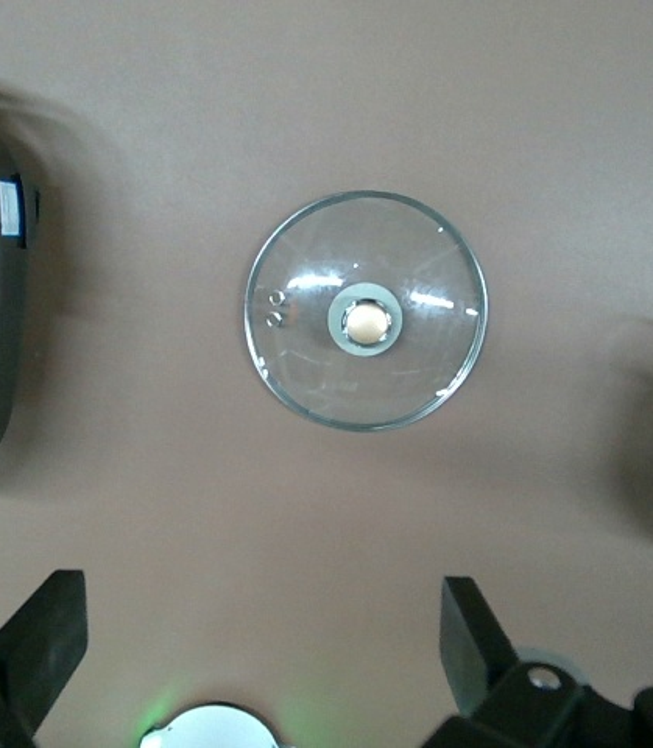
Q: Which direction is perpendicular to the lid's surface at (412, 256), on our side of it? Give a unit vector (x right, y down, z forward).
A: (0.01, 0.21, -0.98)
